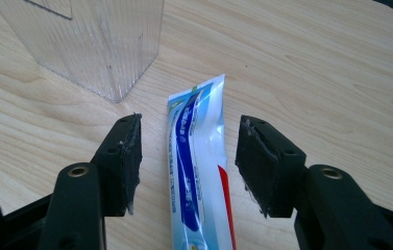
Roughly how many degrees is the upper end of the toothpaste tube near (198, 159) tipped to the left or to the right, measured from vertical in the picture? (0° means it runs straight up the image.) 5 degrees left
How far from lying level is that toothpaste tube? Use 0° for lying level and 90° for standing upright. 1 degree
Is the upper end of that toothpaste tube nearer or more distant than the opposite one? more distant
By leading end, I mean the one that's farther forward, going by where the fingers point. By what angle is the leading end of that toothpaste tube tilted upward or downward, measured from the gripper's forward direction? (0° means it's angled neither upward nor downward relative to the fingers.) 44 degrees up
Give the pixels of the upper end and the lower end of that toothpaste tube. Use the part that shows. (191, 77) and (206, 249)
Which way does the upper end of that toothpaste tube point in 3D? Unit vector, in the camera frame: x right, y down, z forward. (-0.07, -0.88, 0.47)
